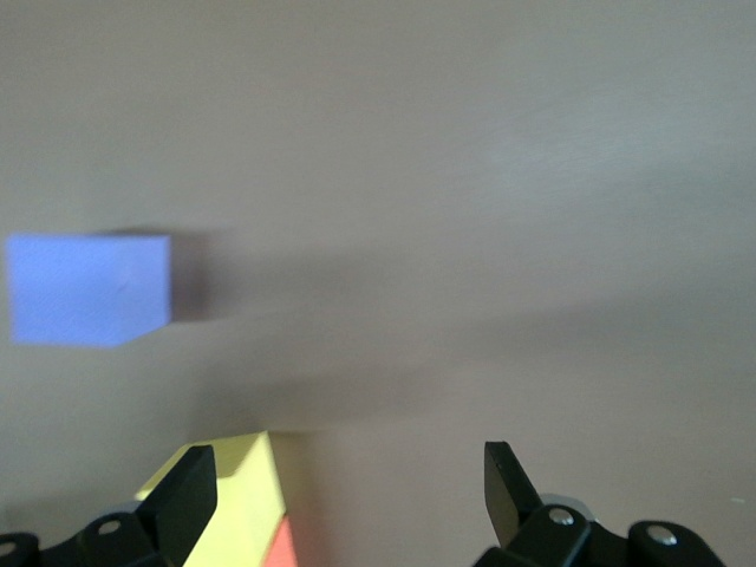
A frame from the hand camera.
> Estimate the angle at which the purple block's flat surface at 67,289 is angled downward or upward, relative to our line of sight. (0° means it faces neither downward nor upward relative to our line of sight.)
12 degrees downward
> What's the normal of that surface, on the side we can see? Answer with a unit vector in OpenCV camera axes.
[-0.05, 0.15, -0.99]
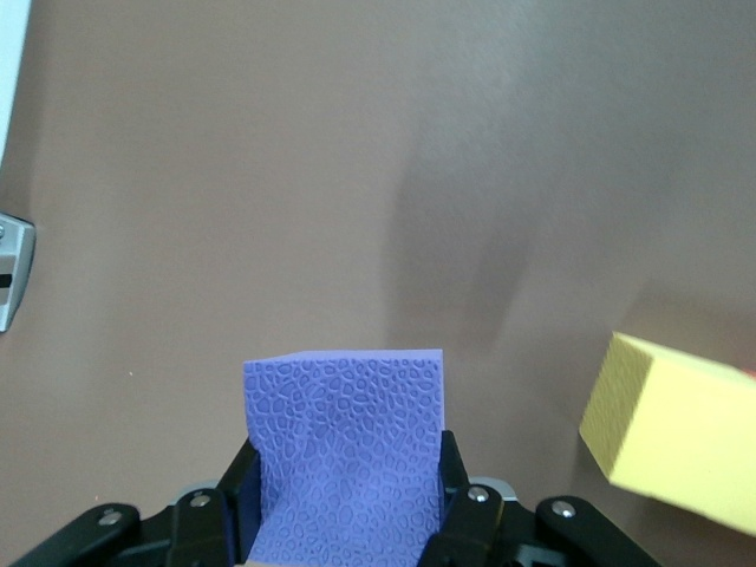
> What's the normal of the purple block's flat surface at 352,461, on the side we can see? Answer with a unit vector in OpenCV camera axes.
[-0.08, -0.13, -0.99]
